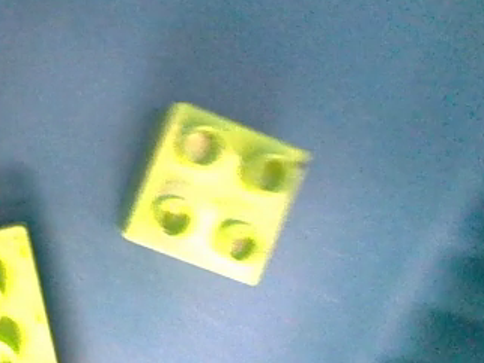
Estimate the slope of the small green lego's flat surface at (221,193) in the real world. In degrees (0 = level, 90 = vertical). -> 1 degree.
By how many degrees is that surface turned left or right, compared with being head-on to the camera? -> 18 degrees right.
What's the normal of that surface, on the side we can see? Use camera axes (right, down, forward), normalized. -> x=0.33, y=0.03, z=-0.94
